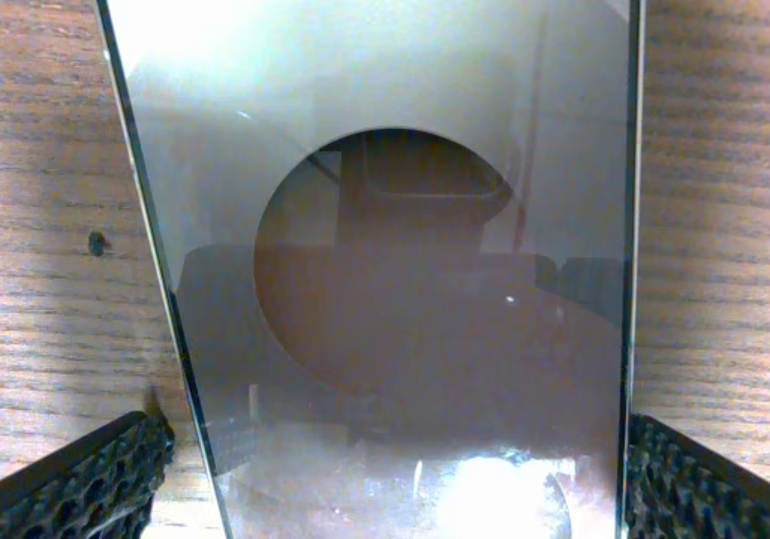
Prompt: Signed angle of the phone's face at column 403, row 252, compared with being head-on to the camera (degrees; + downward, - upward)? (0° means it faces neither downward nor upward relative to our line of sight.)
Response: 12

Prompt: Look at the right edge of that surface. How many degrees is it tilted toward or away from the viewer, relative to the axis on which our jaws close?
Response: 0 degrees

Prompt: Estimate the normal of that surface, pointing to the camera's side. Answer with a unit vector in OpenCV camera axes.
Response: (-0.01, 0.25, -0.97)

